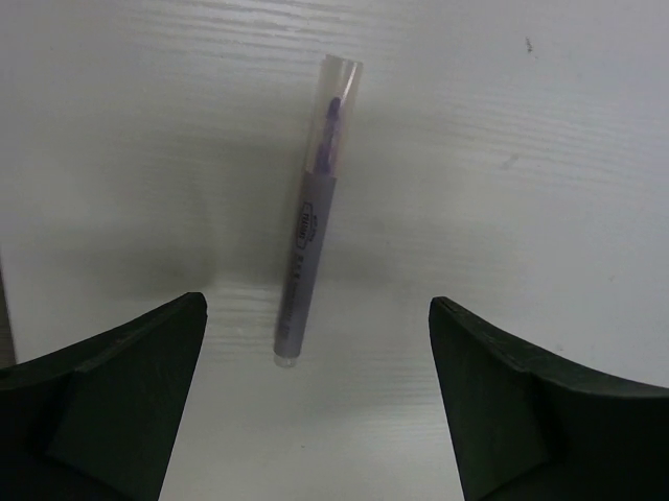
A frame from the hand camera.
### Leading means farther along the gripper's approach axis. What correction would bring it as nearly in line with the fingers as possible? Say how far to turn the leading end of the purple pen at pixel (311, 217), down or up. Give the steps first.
Ends: upper (342, 58); lower (282, 366)
Axis, lower to upper (right, down, forward): (0.20, -0.94, -0.27)
Fingers: (0.00, -0.76, 0.65)
Result: Turn it 57 deg down.

